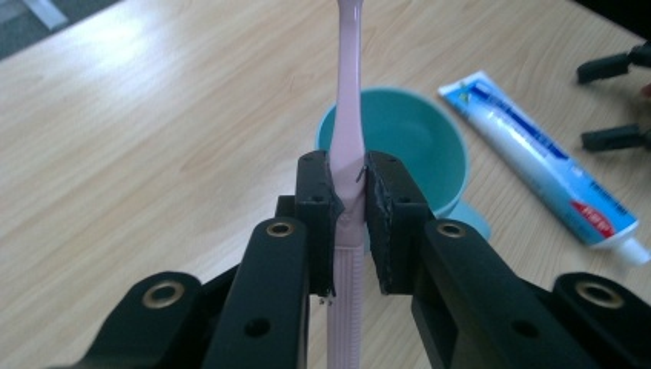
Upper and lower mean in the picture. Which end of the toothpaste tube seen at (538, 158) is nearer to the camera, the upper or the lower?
Lower
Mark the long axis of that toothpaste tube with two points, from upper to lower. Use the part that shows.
(455, 74) and (641, 264)
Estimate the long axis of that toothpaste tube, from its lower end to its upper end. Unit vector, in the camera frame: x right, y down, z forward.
x=-0.47, y=-0.78, z=0.42
